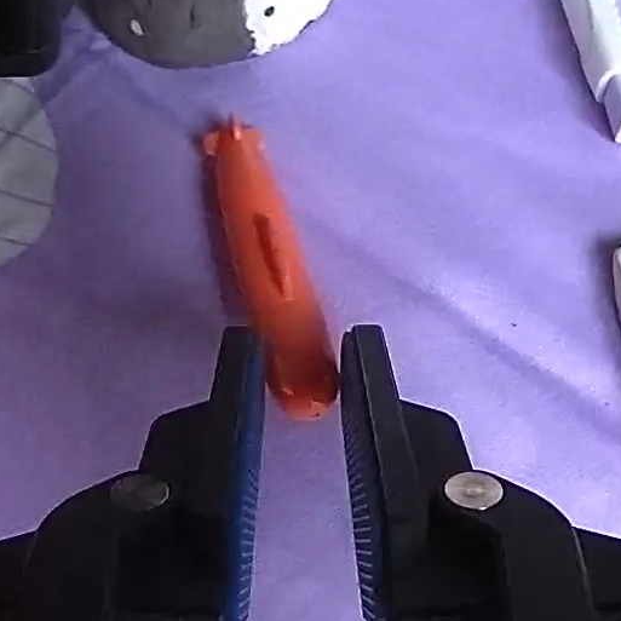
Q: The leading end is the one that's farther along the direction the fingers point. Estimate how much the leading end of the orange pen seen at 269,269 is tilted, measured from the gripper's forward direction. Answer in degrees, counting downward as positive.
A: -42
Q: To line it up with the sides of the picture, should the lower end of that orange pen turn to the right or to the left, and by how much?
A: turn it to the left by 18 degrees
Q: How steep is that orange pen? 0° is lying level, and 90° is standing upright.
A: 1 degree
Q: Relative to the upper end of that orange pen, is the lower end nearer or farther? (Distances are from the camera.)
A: nearer
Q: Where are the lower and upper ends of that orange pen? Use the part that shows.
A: 317,417 and 223,120
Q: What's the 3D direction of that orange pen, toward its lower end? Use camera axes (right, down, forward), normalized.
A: (0.30, 0.89, -0.34)
